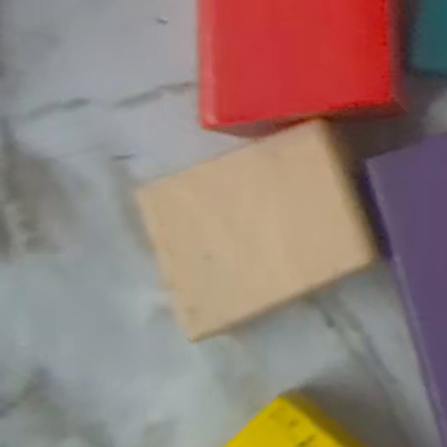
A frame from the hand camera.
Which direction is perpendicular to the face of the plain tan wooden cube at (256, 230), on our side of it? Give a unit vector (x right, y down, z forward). [-0.21, -0.03, -0.98]
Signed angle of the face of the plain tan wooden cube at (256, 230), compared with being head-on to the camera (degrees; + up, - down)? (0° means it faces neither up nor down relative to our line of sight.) 1
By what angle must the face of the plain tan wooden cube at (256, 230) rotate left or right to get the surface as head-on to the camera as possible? Turn it 11° right.
